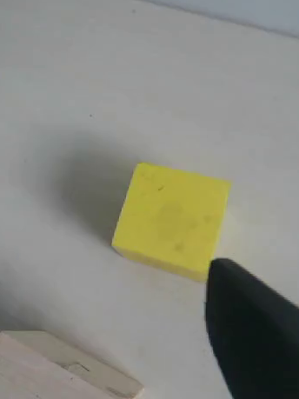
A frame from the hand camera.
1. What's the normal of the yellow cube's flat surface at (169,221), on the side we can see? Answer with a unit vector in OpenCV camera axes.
[-0.12, -0.29, -0.95]
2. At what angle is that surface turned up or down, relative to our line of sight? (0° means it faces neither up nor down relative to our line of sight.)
up by 14 degrees
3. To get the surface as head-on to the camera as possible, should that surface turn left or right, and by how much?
turn it right by 4 degrees
